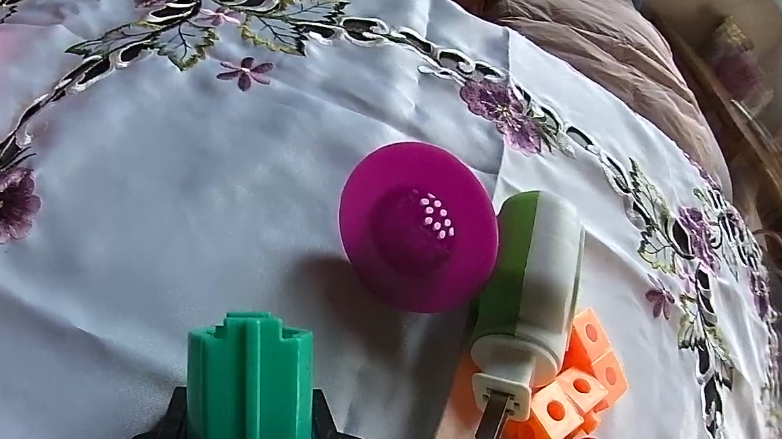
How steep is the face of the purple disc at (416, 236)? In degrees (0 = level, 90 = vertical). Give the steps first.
Normal (right, down, forward): (-0.38, 0.18, -0.91)
Up: (0.34, -0.54, -0.77)
Result: 62°.
